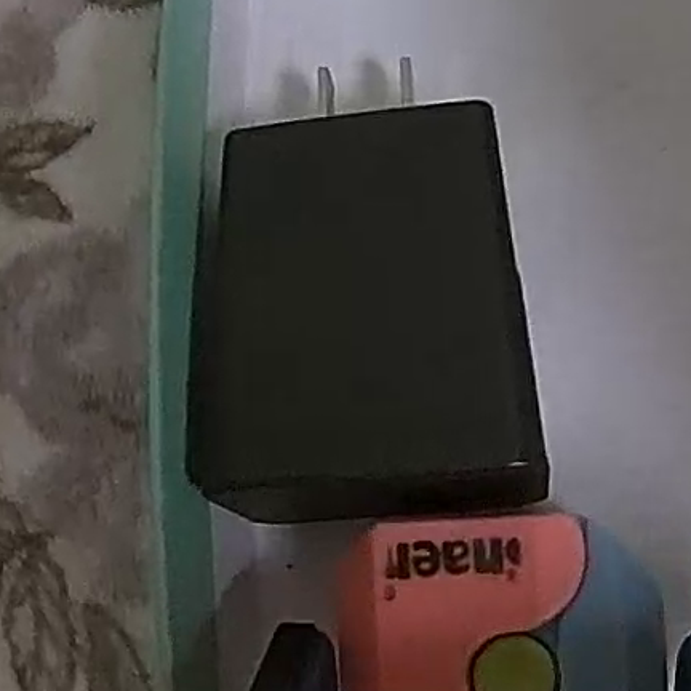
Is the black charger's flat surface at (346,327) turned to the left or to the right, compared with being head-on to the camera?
Left.
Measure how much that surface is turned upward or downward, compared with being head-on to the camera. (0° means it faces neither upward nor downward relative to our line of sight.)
Up by 20°.
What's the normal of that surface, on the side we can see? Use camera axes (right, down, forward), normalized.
x=-0.18, y=-0.32, z=-0.93
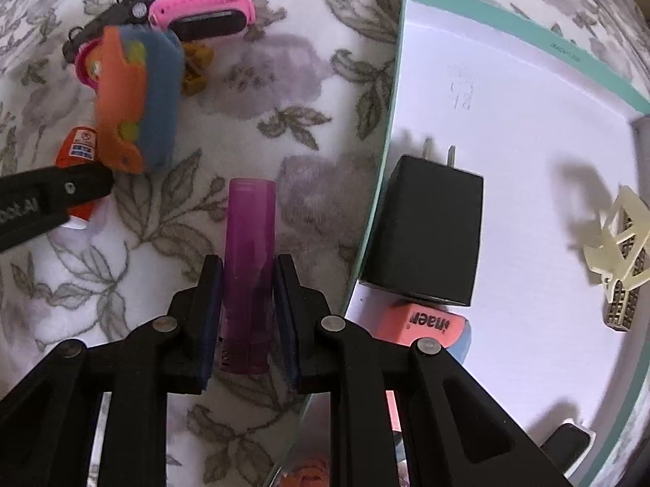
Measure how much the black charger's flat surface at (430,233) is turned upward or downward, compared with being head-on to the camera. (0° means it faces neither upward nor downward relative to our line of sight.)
Up by 12°.
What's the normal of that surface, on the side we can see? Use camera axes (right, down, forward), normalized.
x=0.03, y=-0.16, z=-0.99
